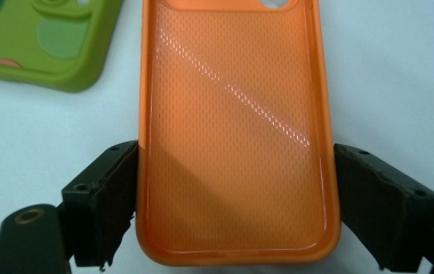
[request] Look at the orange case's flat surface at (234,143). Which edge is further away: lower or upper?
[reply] upper
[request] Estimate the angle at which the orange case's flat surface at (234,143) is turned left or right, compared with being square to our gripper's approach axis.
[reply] 1° right
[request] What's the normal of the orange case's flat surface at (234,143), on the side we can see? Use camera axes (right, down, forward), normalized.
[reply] [0.05, -0.22, -0.97]
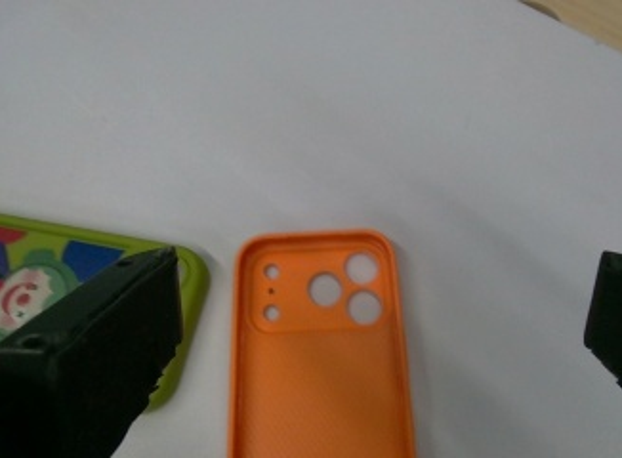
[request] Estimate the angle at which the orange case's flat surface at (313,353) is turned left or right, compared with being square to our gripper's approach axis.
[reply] 4° left
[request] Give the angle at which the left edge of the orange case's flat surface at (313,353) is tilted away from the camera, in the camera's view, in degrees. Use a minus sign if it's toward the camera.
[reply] 6
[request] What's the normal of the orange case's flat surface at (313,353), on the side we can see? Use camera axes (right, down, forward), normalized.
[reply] [-0.11, -0.41, -0.91]
